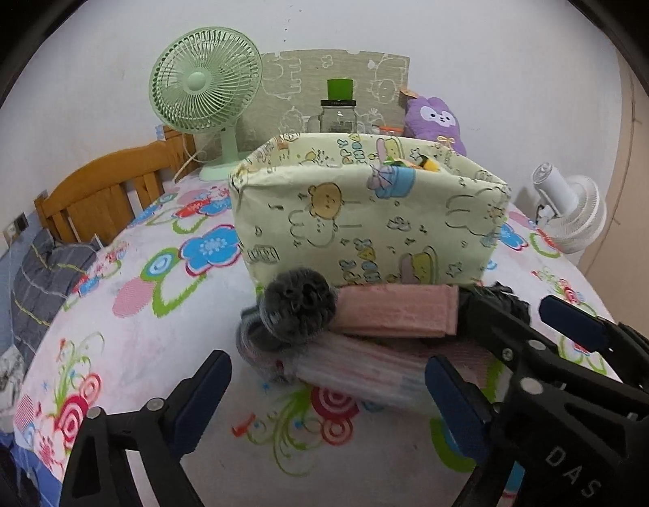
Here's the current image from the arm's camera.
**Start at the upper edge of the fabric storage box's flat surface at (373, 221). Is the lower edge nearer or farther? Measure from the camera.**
Farther.

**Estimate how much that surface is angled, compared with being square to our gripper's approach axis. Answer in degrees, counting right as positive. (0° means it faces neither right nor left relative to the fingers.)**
1

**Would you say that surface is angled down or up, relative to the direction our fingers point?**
Down.

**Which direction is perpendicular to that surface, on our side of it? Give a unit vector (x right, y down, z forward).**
(0.01, 0.58, -0.81)

